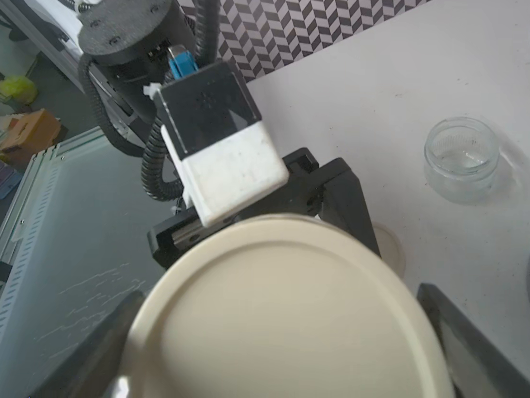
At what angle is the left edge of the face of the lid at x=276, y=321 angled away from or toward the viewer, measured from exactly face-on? Away by 2 degrees
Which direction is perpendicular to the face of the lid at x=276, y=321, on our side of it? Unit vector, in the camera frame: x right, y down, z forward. [-0.06, 0.06, -1.00]
